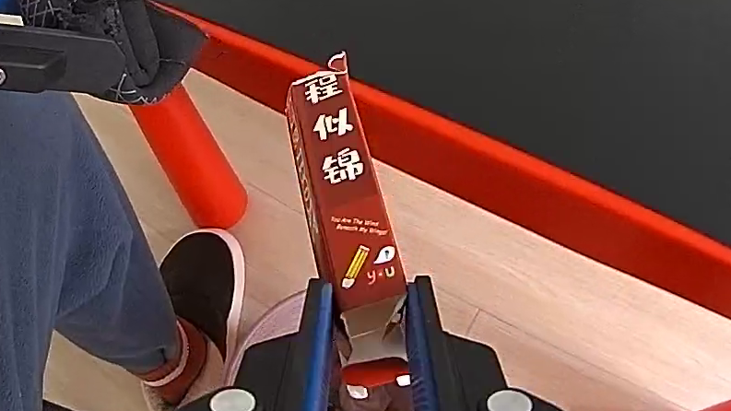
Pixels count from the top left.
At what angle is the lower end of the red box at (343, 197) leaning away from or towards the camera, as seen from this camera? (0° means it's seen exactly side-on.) 38° towards the camera
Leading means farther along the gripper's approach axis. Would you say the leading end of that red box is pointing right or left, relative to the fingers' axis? left
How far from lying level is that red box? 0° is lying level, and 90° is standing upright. 5°
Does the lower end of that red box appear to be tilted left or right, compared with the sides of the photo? right
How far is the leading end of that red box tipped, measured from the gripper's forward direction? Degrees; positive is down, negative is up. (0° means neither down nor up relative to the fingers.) -36
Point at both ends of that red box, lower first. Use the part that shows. (376, 333) and (312, 60)
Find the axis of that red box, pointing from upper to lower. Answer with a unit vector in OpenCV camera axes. (0.21, 0.80, -0.56)
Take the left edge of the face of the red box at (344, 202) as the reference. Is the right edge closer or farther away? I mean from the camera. closer
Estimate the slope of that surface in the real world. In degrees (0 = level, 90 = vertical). 5°
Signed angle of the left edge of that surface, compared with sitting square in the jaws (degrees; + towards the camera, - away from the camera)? -9
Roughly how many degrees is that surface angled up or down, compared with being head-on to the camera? 33° up
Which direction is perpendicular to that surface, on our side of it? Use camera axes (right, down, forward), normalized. (-0.15, -0.53, -0.83)
